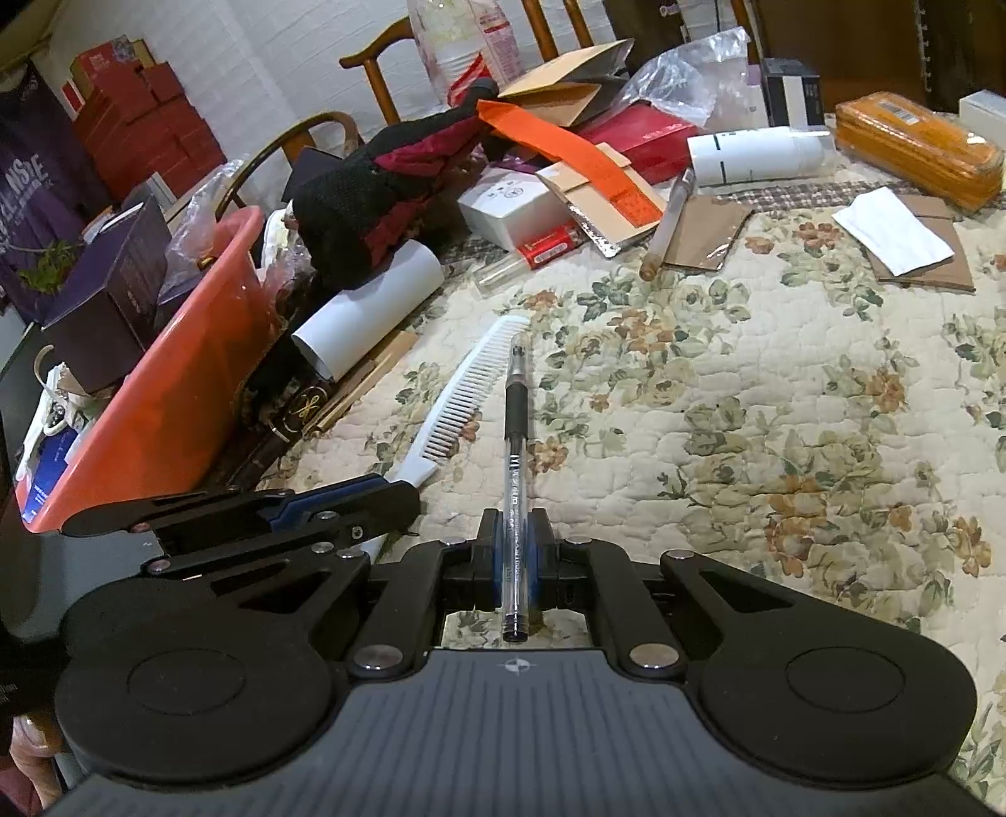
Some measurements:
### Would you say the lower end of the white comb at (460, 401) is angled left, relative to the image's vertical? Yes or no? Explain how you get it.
Ends: lower (404, 490); upper (517, 312)
Result: yes

